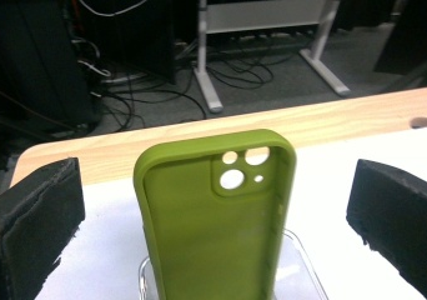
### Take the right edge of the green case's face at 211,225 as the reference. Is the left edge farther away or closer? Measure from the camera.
Closer.

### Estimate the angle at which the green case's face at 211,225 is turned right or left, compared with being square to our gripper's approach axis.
Right by 9°.

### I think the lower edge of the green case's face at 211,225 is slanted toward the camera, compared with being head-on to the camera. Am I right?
Nope.

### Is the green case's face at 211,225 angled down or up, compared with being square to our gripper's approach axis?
Down.

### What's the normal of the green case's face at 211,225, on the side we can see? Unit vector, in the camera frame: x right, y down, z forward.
[0.23, 0.47, -0.85]

